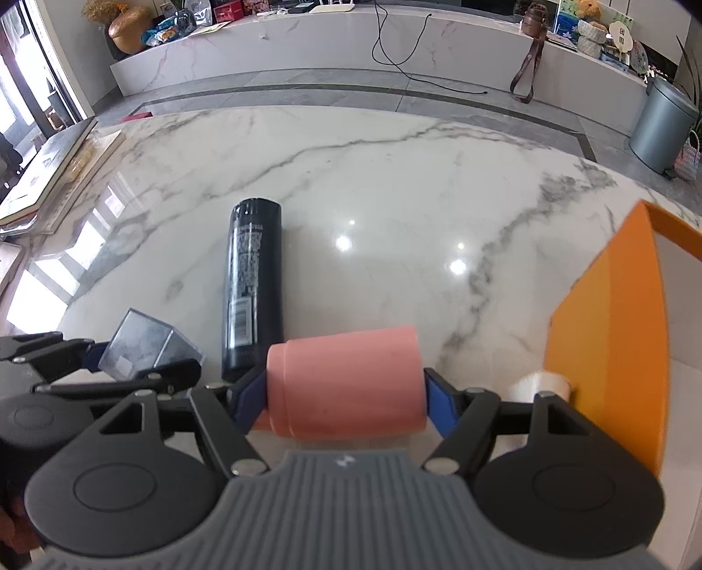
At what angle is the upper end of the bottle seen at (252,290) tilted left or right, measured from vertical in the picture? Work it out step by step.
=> Ends: upper (258,198); lower (251,382)
Result: 2° right
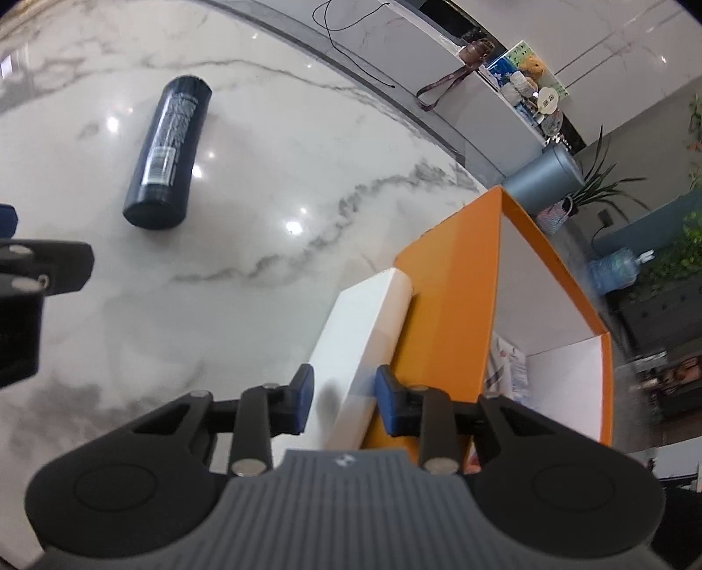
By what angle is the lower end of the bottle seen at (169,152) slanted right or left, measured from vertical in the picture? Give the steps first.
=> Ends: lower (150,229); upper (195,77)
Result: 17° left
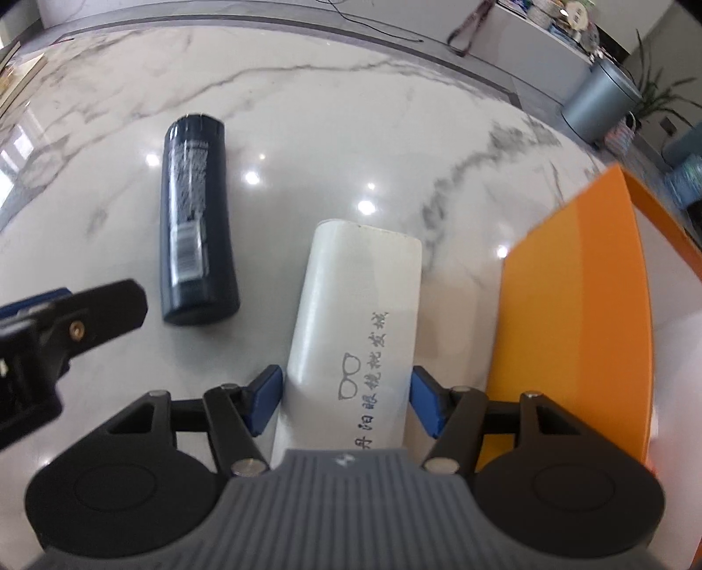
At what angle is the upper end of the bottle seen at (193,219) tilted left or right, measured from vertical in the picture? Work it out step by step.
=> Ends: upper (199,114); lower (199,324)
Result: 0°
